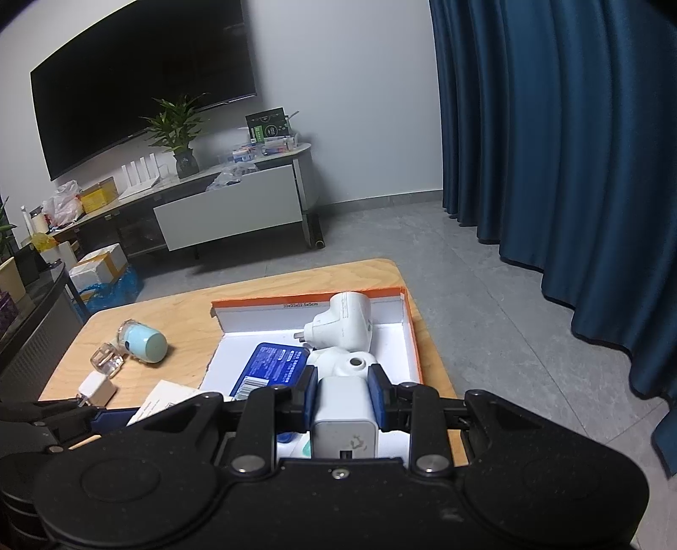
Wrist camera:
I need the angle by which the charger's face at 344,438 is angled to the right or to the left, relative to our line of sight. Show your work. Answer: Normal (right, down, forward): (0.00, 0.00, -1.00)
Result: Right by 1°.
